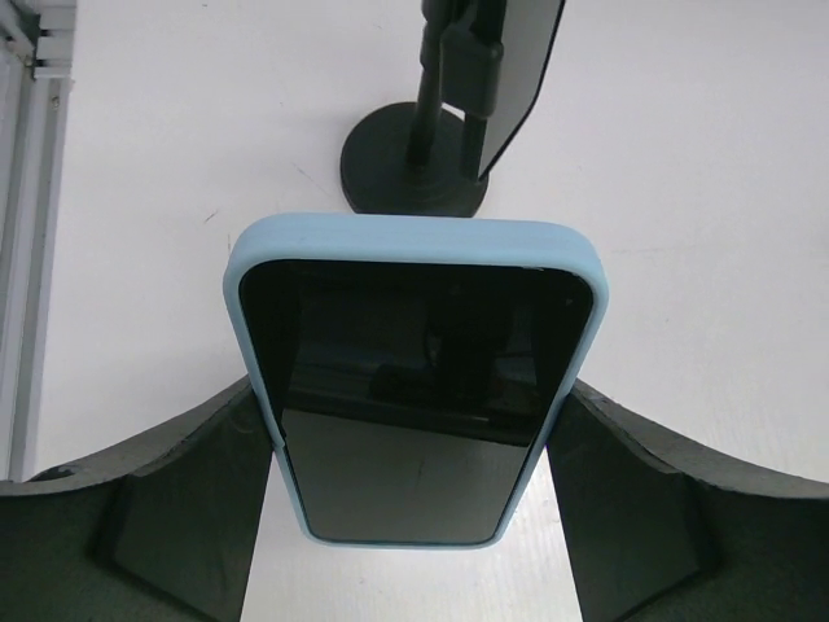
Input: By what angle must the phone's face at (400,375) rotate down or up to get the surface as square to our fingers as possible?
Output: Turn it down by 7 degrees
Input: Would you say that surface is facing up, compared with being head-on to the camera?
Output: No
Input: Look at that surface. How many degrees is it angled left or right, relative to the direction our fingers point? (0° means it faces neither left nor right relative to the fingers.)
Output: 0 degrees
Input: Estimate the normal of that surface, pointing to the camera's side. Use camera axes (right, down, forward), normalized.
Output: (-0.01, 0.68, -0.73)
